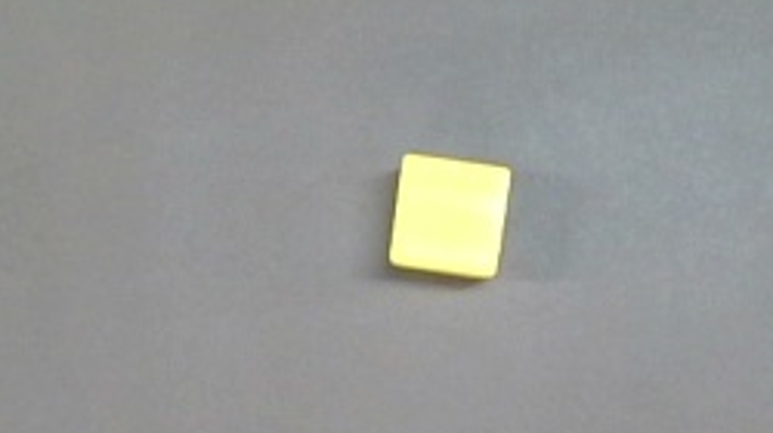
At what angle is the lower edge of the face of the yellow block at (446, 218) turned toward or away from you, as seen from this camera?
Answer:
4 degrees toward me
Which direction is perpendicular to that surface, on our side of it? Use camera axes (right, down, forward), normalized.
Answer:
x=-0.03, y=-0.08, z=-1.00
